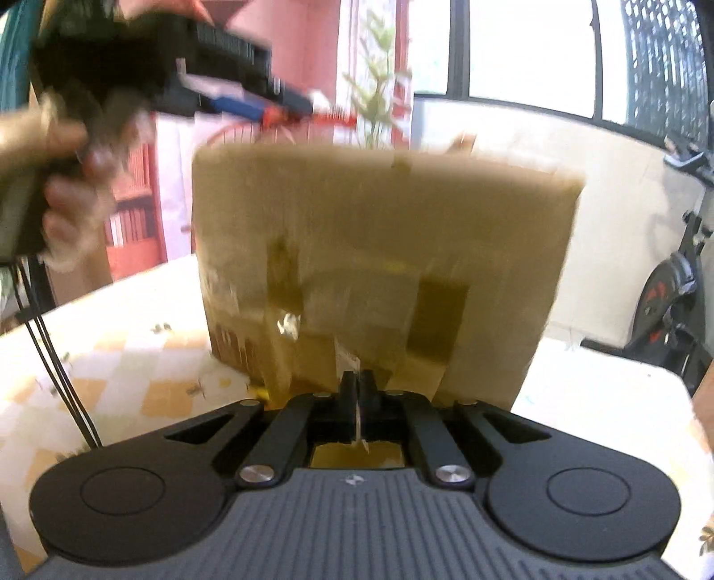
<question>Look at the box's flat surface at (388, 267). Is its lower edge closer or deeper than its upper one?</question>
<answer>deeper</answer>
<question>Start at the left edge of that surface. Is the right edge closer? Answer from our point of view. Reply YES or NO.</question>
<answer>YES</answer>
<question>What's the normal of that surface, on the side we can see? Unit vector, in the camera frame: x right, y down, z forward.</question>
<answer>(-0.46, 0.34, -0.82)</answer>
